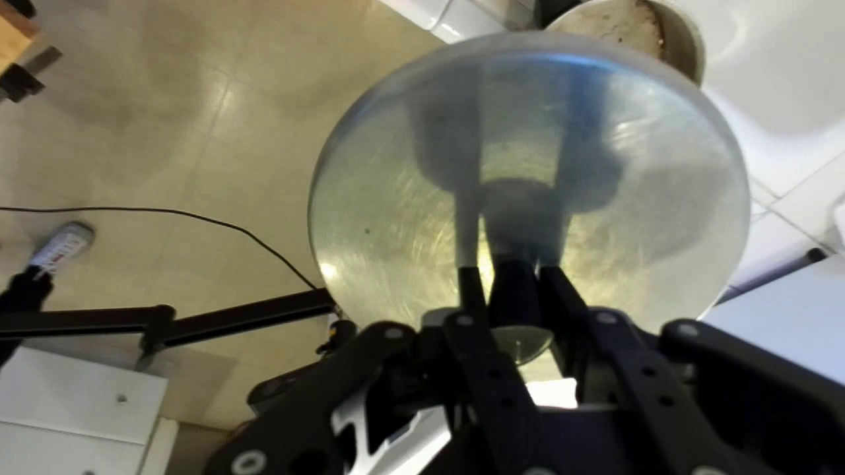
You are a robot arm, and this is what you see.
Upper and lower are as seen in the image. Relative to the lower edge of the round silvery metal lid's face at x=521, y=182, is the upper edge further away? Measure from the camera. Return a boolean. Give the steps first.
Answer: Normal (right, down, forward): (-0.10, 0.57, -0.82)
Result: false
